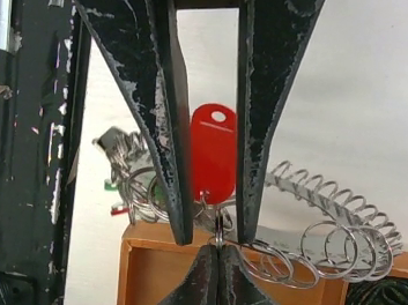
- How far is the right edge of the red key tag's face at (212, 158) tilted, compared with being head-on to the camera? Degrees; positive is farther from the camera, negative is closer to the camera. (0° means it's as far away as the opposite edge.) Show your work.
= Normal (right, down, forward): x=0.01, y=-0.45, z=-0.89
Result: 2
